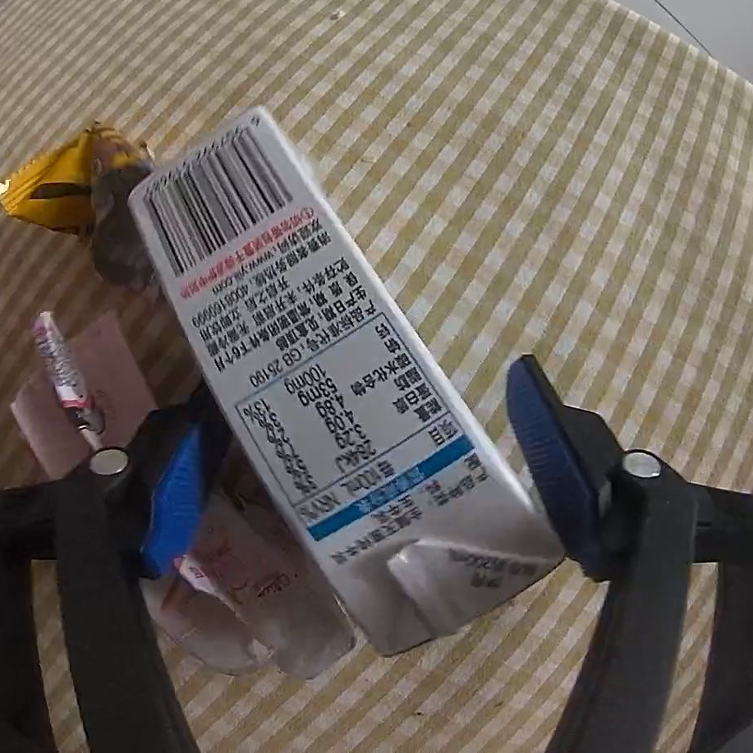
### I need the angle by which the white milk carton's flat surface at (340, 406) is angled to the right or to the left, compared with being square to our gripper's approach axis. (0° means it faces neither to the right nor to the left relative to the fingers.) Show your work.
Normal (right, down, forward): [-0.09, -0.13, -0.99]
Fingers: [-0.01, -0.51, 0.86]
Result: to the left by 7°

